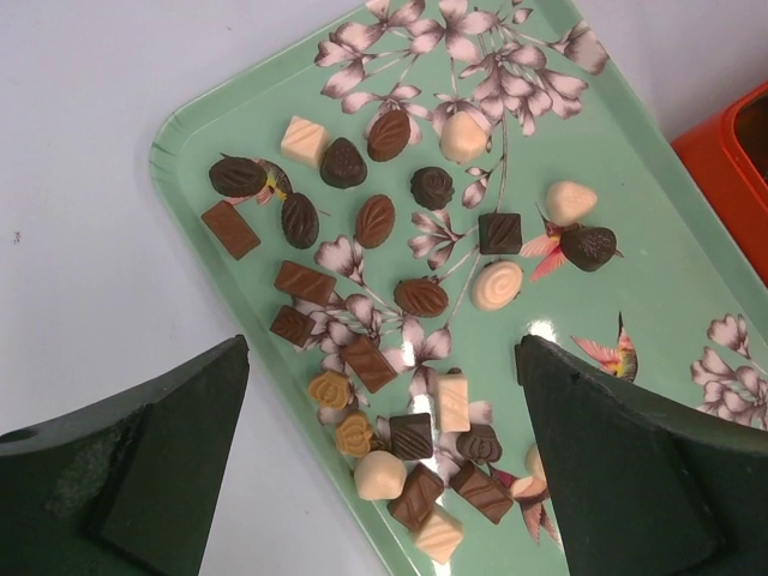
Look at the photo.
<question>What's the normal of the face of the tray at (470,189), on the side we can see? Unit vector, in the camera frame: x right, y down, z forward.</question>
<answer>[0.05, -0.10, -0.99]</answer>
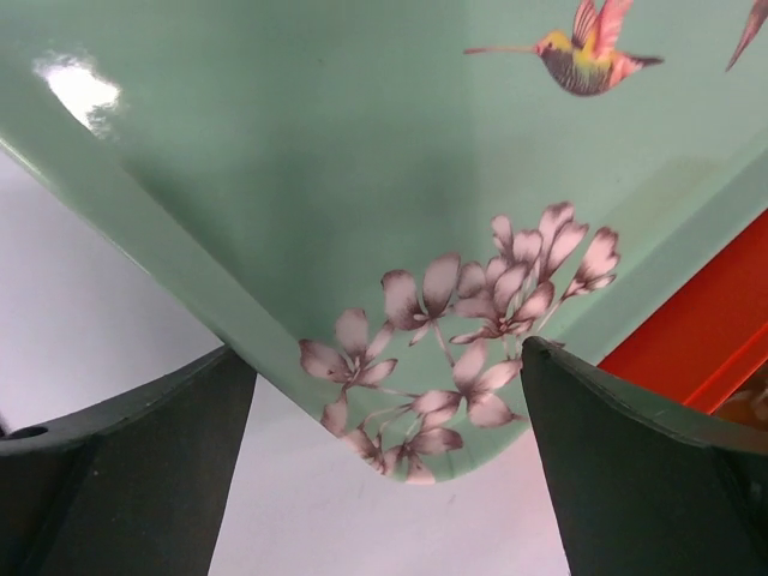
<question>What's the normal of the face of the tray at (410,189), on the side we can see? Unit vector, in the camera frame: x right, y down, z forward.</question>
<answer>[0.36, 0.39, -0.84]</answer>
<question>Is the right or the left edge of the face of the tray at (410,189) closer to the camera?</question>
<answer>left</answer>
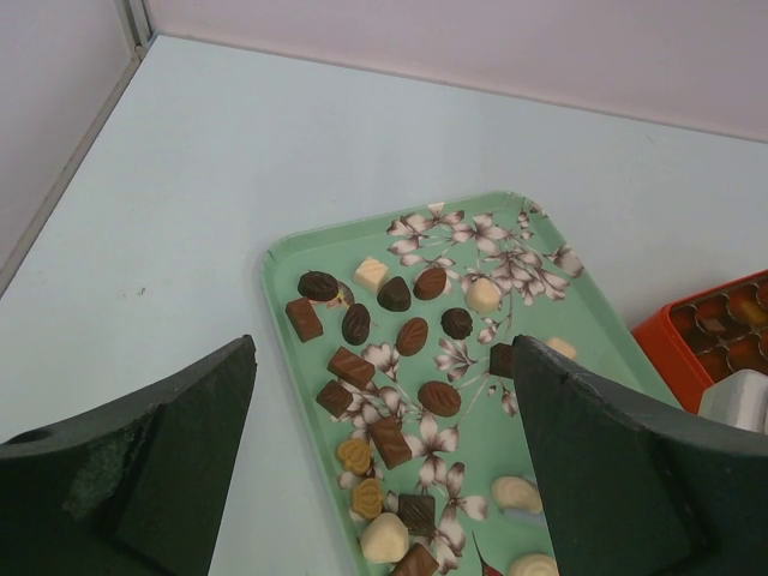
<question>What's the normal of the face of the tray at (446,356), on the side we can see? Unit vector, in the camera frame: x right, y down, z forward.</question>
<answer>[0.15, -0.54, -0.83]</answer>
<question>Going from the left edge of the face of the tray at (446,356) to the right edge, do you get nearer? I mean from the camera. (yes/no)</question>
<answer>no</answer>
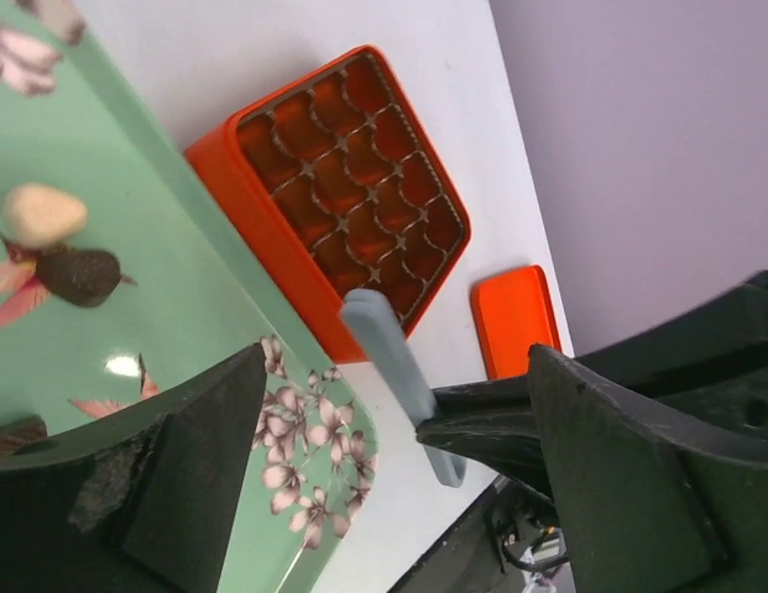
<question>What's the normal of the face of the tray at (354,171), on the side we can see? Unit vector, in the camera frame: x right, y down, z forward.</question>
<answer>[0.70, -0.12, -0.70]</answer>
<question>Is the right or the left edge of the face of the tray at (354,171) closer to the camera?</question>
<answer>left</answer>
